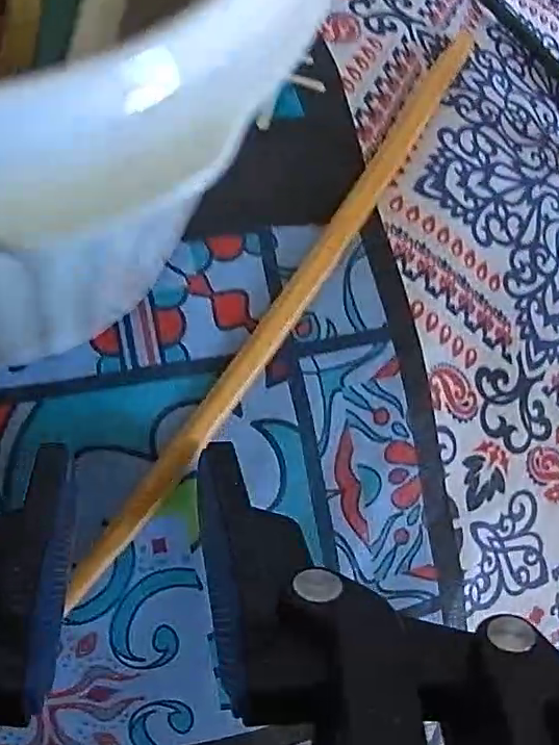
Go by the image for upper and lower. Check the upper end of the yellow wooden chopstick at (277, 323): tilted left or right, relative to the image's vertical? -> right
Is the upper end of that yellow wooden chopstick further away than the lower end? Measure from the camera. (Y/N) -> Y
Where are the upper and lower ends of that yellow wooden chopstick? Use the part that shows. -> (468, 27) and (62, 605)
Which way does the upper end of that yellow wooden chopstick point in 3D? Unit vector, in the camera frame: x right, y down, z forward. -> x=0.54, y=-0.78, z=0.33
